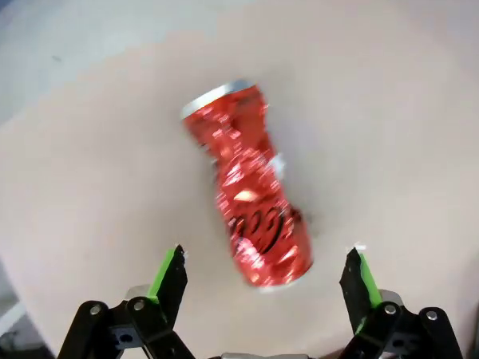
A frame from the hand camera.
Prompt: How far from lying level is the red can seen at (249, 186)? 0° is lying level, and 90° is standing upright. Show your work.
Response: Ends: upper (216, 87); lower (281, 285)
Axis, lower to upper (right, down, forward): x=-0.31, y=-0.94, z=-0.14
Up: x=-0.01, y=0.15, z=-0.99
Result: 0°

